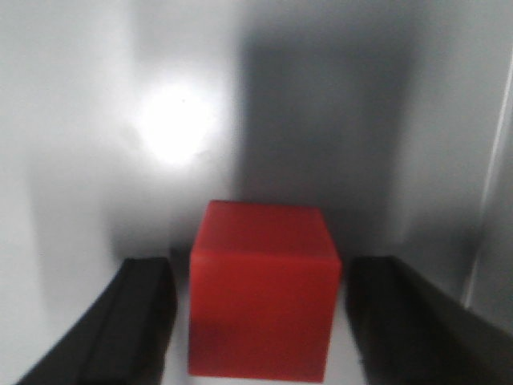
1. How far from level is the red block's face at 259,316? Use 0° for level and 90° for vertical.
6 degrees
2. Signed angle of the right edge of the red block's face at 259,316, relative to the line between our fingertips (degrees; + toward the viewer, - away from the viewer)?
-3
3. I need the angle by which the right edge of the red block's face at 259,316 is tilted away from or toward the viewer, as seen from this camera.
away by 6 degrees
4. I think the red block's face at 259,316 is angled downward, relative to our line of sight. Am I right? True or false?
true
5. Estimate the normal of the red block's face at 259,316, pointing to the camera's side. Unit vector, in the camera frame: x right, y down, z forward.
[0.07, 0.32, -0.95]
